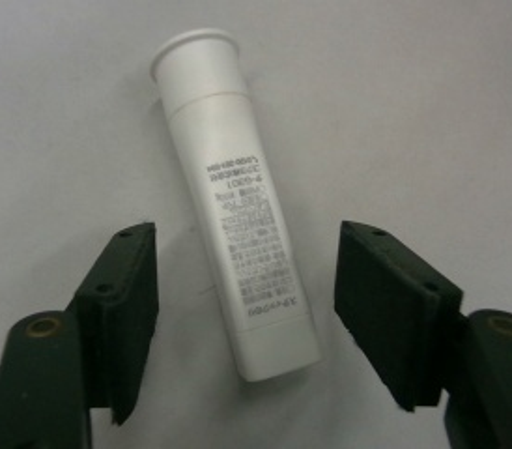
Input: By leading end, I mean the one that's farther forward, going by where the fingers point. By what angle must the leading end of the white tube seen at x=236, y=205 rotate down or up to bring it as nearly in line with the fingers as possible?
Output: Turn it 63° down.
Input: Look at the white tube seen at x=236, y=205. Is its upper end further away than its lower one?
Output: Yes.
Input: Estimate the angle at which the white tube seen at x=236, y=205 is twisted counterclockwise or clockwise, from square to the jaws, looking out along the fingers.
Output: 18° counterclockwise.
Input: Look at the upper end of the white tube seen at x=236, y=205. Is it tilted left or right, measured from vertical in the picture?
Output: Left.
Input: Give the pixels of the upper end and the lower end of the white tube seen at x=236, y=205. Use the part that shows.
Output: x=184, y=32 and x=287, y=373
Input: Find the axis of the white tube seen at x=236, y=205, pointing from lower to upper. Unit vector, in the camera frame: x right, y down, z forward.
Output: [-0.29, -0.95, 0.13]
